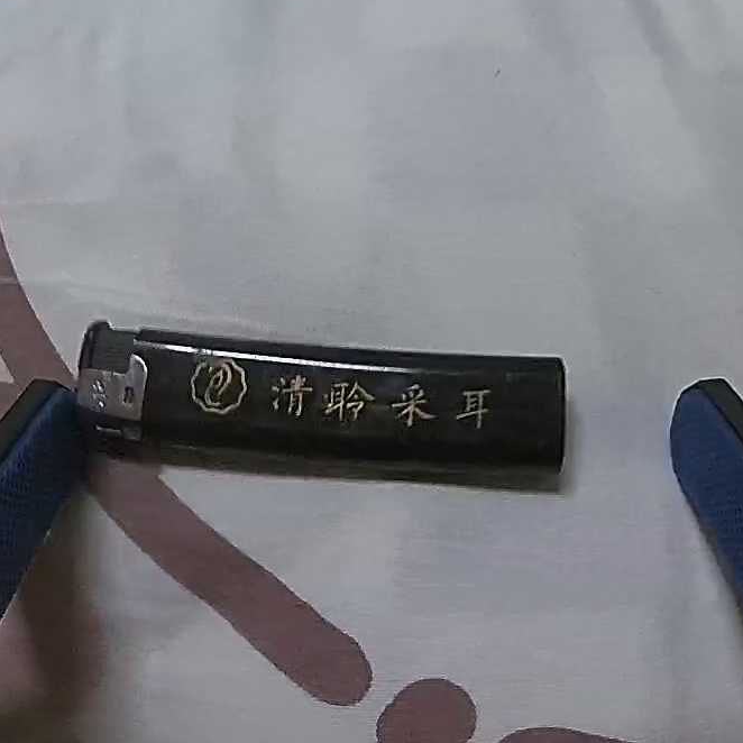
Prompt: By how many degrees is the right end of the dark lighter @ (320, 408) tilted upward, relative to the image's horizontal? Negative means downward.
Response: -6

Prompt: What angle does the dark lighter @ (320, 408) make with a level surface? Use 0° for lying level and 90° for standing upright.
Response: 2 degrees

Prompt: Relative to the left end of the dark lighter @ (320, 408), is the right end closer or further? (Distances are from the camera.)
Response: closer

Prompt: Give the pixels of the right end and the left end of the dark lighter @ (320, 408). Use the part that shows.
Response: (565, 422) and (77, 374)

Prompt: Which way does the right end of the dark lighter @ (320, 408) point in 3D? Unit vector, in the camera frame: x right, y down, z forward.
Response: [0.99, 0.07, -0.10]

